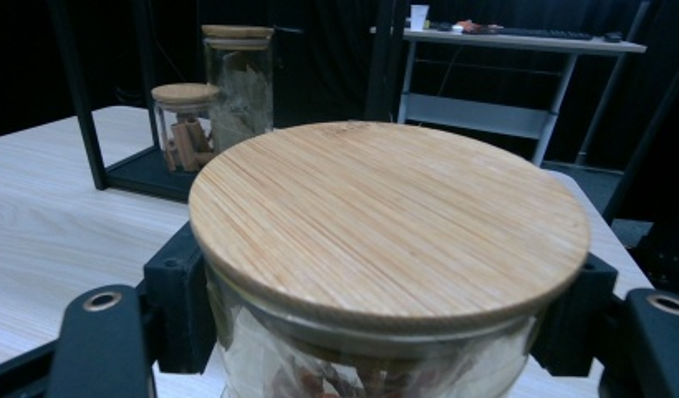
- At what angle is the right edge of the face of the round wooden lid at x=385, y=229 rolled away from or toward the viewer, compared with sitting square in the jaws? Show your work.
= Normal (right, down, forward): [0.05, -0.84, -0.54]
Line between the fingertips: [1.00, 0.01, 0.04]
Result: 1 deg away from the viewer
